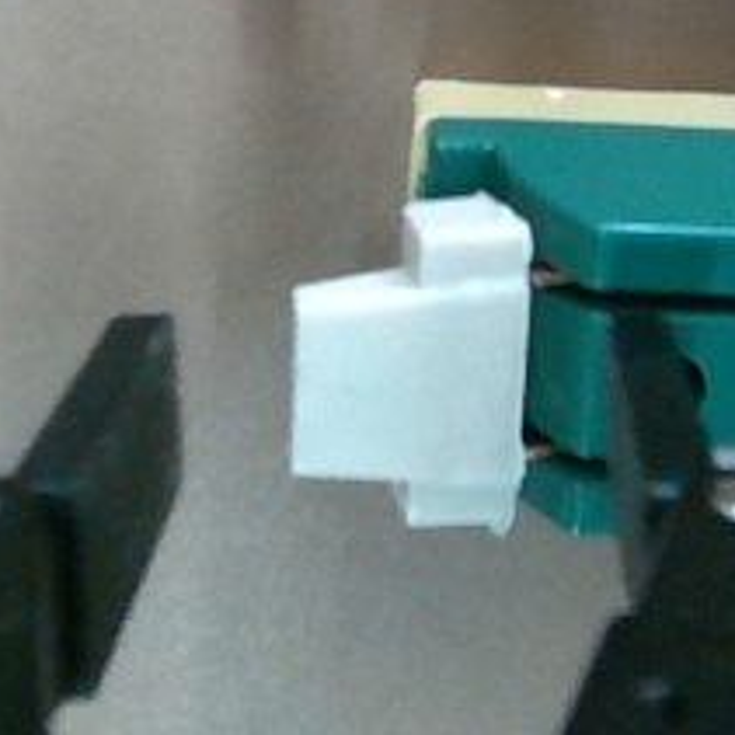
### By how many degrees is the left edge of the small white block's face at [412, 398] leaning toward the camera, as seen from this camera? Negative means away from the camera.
8

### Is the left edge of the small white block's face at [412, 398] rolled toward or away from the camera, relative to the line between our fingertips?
toward the camera

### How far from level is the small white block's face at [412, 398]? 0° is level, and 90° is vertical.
6°

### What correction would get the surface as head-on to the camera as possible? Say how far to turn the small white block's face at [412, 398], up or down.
turn it up by 29°

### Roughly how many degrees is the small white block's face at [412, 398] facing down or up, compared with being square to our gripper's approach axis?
down by 3°

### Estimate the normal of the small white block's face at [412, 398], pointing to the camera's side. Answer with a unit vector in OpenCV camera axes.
(0.09, 0.47, -0.88)

